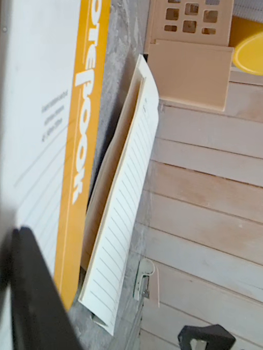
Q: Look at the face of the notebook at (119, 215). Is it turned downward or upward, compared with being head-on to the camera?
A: downward
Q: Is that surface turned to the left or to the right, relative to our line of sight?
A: to the right
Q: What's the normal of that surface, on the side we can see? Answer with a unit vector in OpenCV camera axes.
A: x=0.95, y=0.23, z=-0.19
